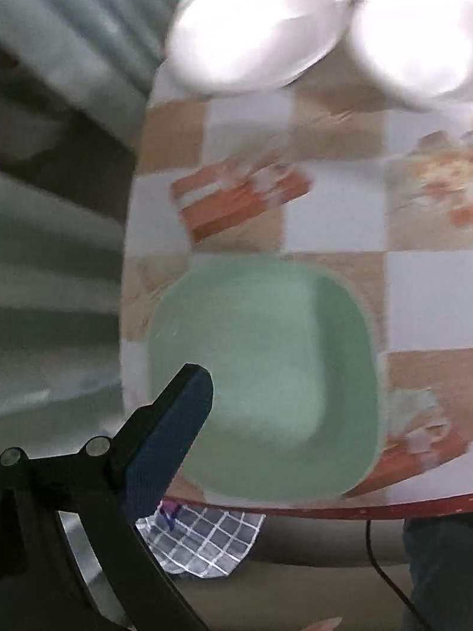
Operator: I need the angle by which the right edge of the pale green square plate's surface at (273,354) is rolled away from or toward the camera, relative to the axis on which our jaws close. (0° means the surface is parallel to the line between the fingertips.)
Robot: toward the camera by 1°
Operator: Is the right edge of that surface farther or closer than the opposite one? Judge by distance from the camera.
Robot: closer
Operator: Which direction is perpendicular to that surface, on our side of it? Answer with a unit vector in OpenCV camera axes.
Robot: [-0.34, -0.07, -0.94]
